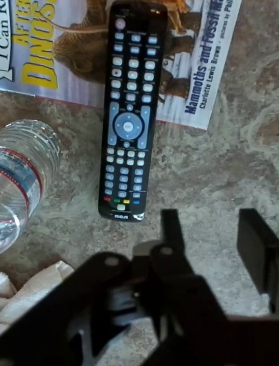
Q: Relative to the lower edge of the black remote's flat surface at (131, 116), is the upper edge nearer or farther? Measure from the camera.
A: Nearer
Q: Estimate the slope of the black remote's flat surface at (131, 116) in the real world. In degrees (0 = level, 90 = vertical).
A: 1 degree
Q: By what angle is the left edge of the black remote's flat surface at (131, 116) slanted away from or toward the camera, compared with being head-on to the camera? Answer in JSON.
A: {"direction": "away", "degrees": 5}
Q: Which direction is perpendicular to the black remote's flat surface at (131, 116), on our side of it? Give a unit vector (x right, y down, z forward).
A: [-0.06, 0.41, -0.91]
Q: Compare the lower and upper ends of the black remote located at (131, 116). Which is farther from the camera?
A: Lower
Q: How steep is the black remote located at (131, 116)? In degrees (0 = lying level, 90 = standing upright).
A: 0 degrees
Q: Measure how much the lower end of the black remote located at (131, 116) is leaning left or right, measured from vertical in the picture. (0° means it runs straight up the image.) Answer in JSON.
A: {"direction": "left", "degrees": 5}
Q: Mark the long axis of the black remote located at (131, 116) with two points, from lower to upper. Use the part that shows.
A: (122, 220) and (141, 0)
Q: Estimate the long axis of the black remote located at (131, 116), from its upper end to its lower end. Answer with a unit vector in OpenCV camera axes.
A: [-0.10, 0.91, 0.41]
